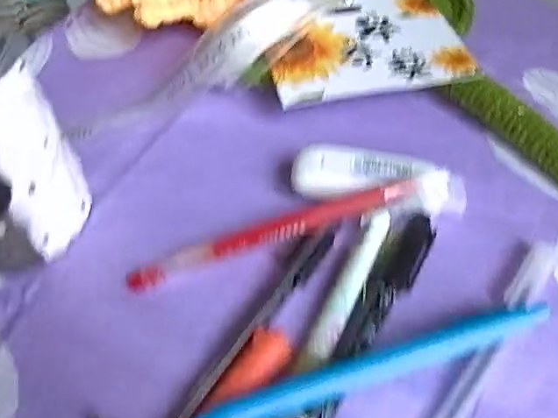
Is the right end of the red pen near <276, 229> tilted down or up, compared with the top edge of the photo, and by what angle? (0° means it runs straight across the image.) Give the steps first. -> Ends: right <428, 184>; left <126, 283>
Result: 18 degrees up
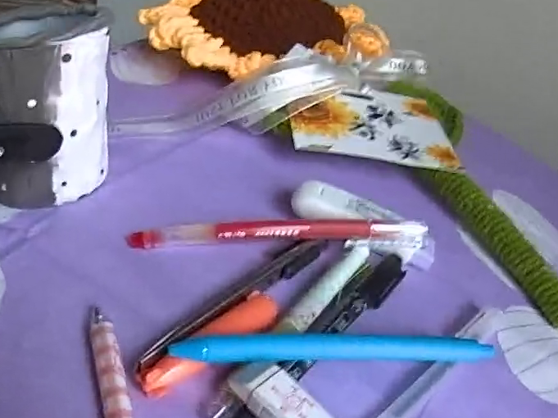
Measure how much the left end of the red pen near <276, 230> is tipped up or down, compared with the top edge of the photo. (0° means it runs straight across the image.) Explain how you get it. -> Ends: left <126, 240>; right <425, 233>
Result: 1 degree down
